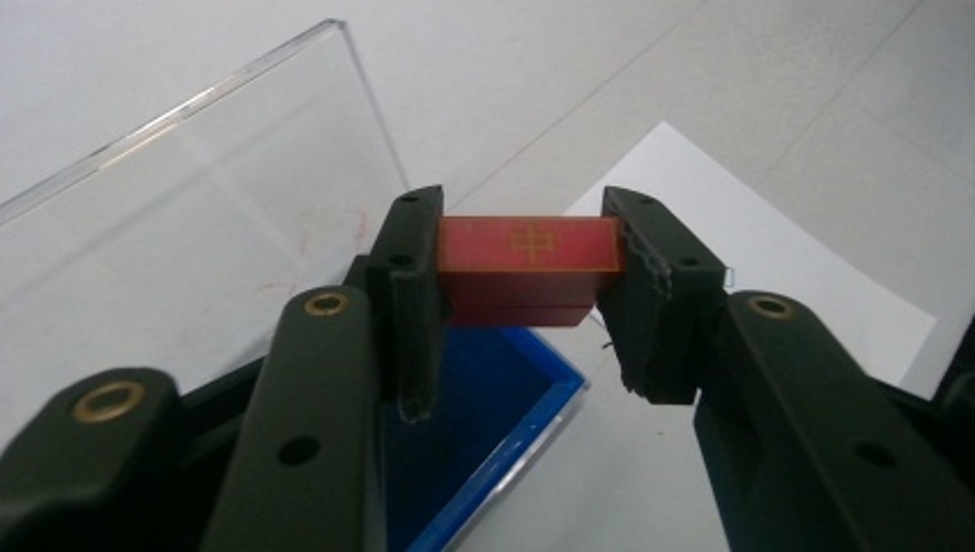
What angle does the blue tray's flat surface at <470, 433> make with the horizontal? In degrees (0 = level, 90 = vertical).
2 deg
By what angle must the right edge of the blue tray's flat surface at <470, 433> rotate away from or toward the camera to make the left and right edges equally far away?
Turn it toward the camera by 2 deg
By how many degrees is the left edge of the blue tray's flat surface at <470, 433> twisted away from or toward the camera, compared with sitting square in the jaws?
Toward by 4 deg
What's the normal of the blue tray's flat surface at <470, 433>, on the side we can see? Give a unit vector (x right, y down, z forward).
x=0.07, y=-0.43, z=-0.90
